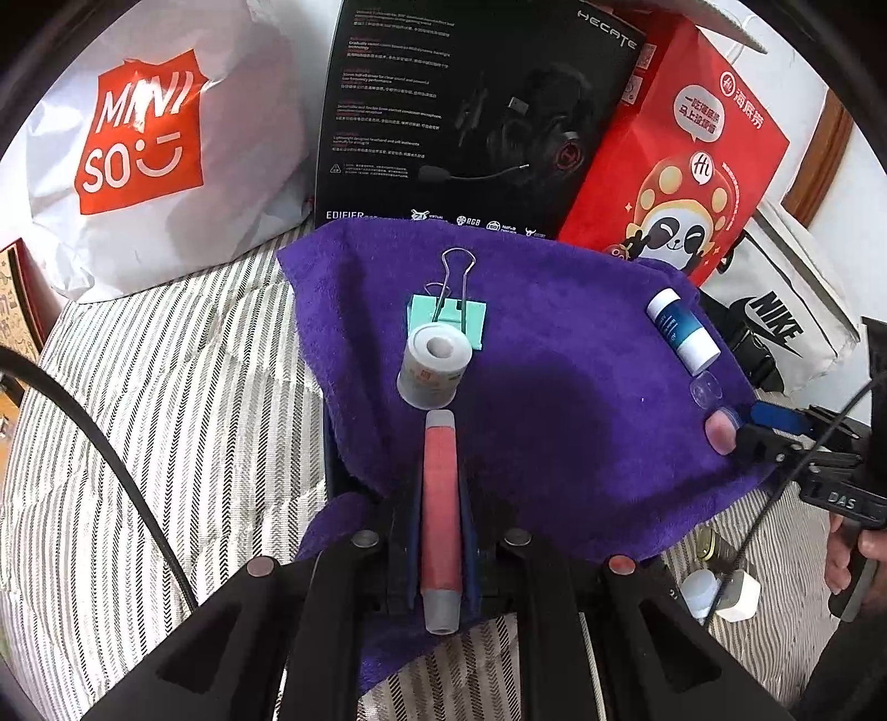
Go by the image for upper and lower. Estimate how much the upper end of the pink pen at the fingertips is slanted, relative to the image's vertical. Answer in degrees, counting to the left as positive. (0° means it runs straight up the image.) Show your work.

Ends: upper (439,410); lower (442,634)
Result: 1

